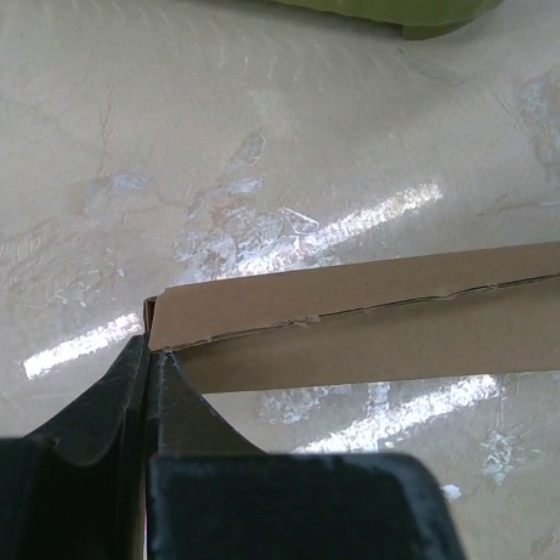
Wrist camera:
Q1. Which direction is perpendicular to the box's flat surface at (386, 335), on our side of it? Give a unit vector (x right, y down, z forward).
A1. [0.20, 0.42, -0.89]

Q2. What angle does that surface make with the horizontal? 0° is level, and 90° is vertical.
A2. 31 degrees.

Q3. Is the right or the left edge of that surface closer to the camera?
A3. Left.

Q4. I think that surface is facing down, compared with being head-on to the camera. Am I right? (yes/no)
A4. Yes.

